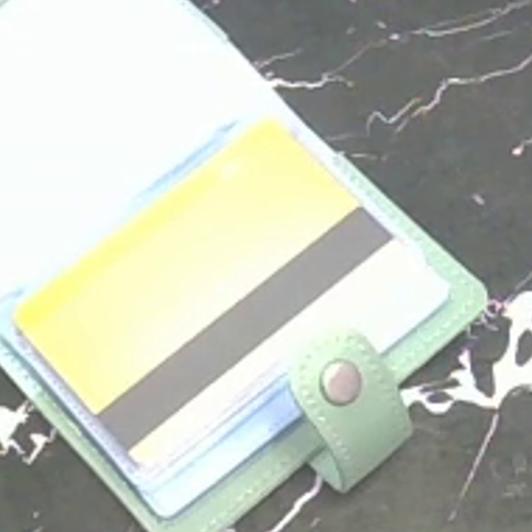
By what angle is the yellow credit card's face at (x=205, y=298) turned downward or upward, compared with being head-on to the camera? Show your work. Normal (right, down, forward): x=-0.04, y=-0.49, z=-0.87
Result: Upward by 28 degrees.
